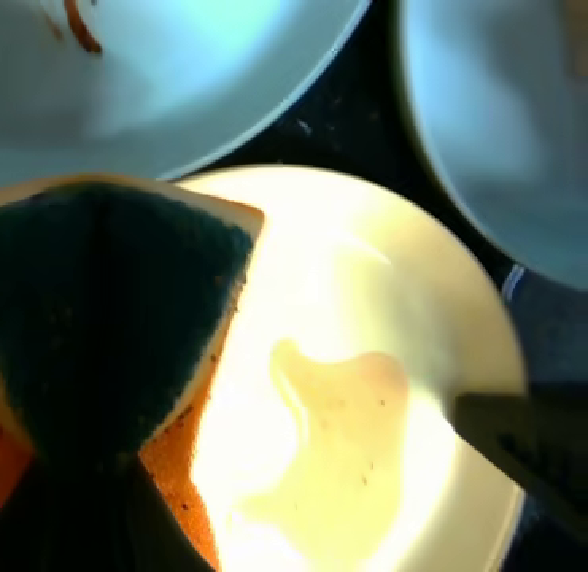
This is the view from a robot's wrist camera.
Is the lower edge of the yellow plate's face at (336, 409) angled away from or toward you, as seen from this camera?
away

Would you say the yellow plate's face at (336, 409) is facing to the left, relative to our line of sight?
no

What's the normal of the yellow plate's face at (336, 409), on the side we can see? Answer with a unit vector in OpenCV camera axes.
[0.51, 0.14, -0.85]

